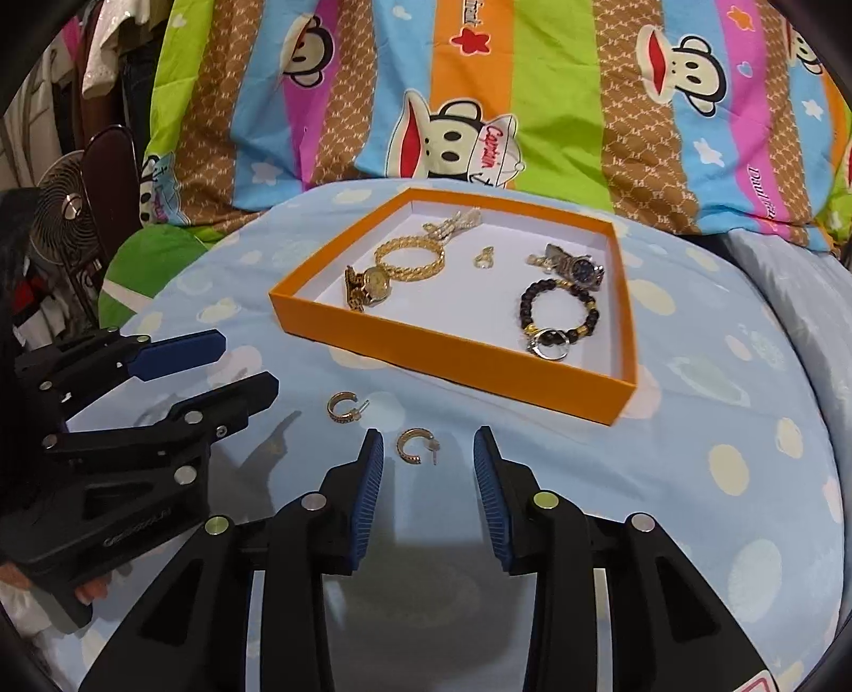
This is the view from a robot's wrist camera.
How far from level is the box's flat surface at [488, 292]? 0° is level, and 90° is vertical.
0°.
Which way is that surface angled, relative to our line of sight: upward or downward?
Up.
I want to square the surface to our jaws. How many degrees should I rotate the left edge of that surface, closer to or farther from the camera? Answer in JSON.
{"turn": "closer", "degrees": 3}
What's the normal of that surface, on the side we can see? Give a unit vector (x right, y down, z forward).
[-0.05, -0.71, -0.71]
